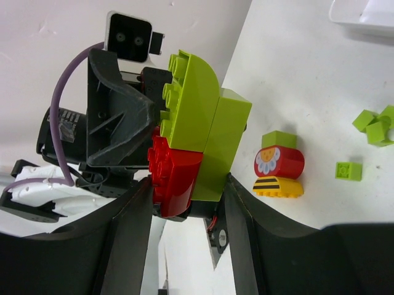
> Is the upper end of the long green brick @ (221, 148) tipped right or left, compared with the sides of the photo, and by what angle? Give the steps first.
Ends: upper (237, 92); lower (206, 203)
Result: 16 degrees right
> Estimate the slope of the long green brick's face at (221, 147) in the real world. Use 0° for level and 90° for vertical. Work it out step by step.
Normal (right, down, forward): [0.21, 0.40, -0.89]
Up: [-0.95, -0.18, -0.27]
Result: 89 degrees
